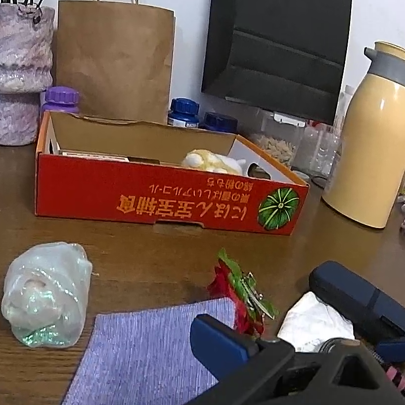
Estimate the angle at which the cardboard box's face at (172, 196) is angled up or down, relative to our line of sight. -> Down by 28 degrees
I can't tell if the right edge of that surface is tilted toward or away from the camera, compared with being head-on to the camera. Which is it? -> Away
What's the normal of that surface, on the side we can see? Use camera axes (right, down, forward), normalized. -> [0.32, 0.47, -0.82]
